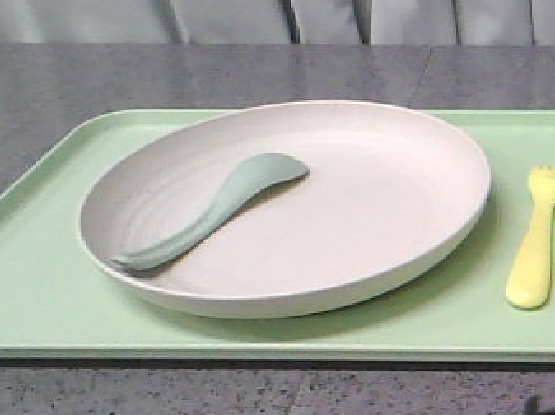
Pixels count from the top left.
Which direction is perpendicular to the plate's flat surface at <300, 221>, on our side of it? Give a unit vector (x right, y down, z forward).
x=-0.14, y=-0.85, z=-0.51

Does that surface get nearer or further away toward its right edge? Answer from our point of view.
nearer

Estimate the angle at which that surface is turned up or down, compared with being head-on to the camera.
58° up

